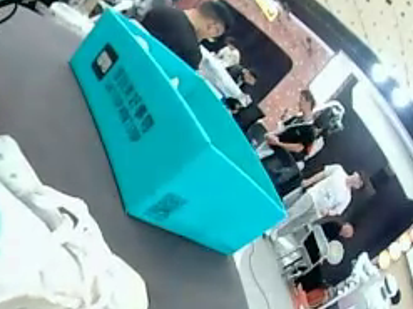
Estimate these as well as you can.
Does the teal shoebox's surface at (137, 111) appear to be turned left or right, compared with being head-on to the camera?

Left

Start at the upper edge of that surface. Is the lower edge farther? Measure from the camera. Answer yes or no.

No

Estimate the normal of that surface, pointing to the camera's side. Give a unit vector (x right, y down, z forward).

(-0.50, -0.35, -0.79)

